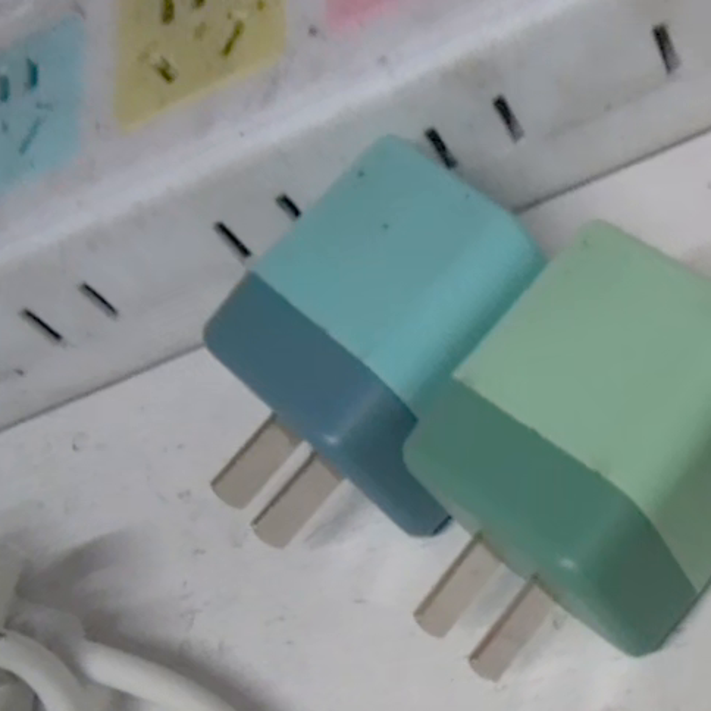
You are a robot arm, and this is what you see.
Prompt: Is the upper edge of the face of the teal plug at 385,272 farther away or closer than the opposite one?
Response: Farther away.

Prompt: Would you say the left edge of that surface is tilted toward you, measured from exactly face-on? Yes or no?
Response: No.

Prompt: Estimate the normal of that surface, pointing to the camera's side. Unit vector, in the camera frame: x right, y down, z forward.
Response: [-0.52, -0.60, -0.60]

